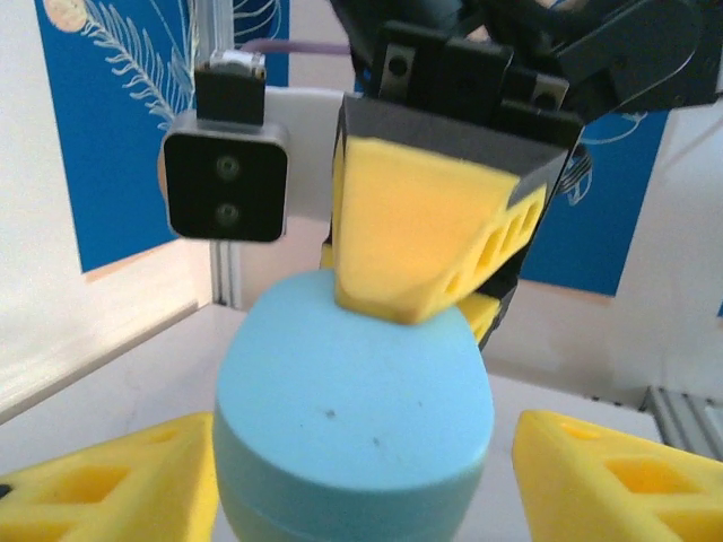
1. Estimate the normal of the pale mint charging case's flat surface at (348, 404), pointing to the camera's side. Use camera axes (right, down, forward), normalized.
x=0.12, y=-0.81, z=-0.57
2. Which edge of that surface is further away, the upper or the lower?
The upper edge
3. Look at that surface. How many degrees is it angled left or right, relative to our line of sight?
Right by 8 degrees
